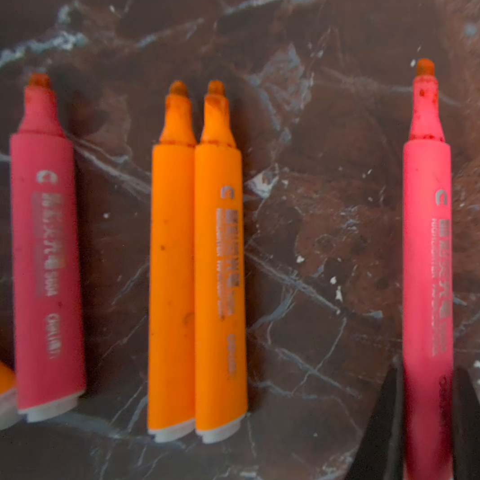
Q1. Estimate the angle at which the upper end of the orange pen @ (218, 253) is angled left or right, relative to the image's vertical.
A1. 1 degree left.

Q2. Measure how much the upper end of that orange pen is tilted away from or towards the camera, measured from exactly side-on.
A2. 2 degrees away.

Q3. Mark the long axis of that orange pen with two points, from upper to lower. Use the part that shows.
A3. (216, 80) and (220, 440)

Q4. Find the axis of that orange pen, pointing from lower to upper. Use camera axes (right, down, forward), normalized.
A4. (-0.04, -1.00, 0.06)

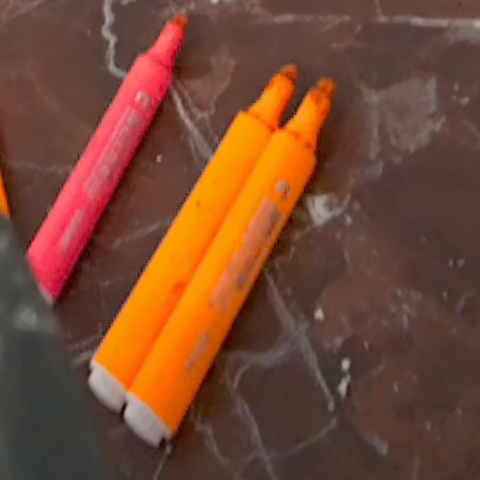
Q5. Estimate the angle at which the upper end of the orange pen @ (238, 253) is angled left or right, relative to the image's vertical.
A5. 28 degrees right.

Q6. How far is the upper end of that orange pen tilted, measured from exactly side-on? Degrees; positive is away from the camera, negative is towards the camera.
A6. 17

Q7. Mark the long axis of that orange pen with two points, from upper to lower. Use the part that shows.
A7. (330, 82) and (139, 436)

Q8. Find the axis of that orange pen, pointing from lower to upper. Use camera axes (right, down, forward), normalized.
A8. (0.53, -0.80, 0.29)

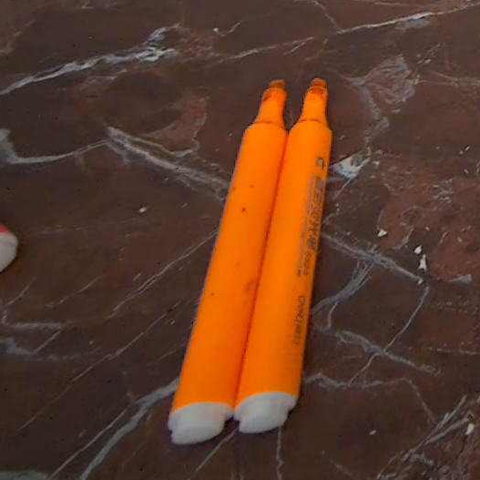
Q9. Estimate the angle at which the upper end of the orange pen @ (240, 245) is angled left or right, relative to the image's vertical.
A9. 14 degrees right.

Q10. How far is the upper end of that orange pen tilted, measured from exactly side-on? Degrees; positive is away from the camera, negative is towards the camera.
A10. 32

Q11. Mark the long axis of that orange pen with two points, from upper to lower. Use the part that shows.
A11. (279, 81) and (192, 443)

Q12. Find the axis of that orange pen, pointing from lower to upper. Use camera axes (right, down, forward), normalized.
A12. (0.10, -0.85, 0.52)

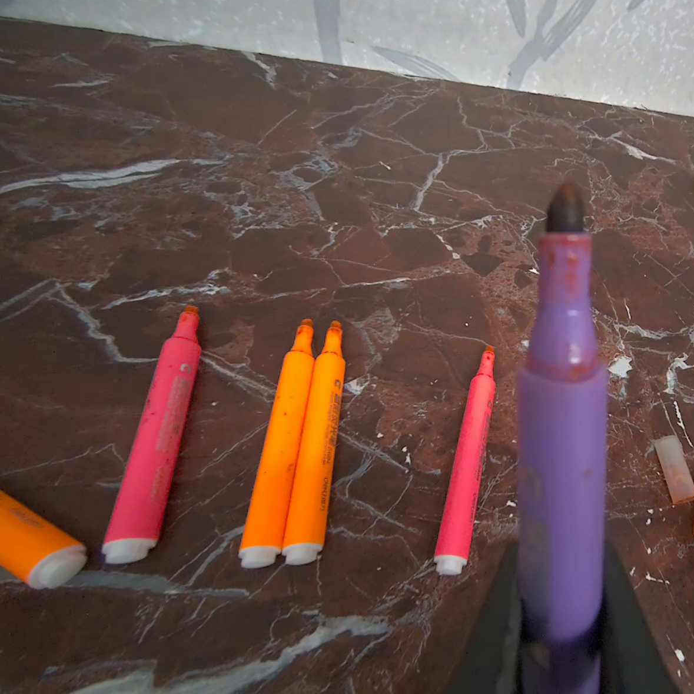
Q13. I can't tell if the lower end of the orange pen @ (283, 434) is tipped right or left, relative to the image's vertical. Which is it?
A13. Left.

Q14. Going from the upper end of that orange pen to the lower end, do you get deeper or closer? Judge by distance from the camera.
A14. Closer.

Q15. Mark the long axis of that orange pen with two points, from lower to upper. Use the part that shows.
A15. (257, 567) and (306, 318)

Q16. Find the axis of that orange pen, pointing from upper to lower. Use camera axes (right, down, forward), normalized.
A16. (-0.09, 0.82, -0.56)

